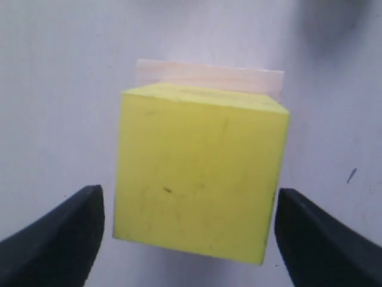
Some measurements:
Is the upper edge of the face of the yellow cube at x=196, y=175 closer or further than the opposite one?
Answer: Closer
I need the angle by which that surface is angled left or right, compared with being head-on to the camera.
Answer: 7 degrees left
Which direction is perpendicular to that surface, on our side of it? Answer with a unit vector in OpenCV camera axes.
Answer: [-0.13, 0.25, -0.96]
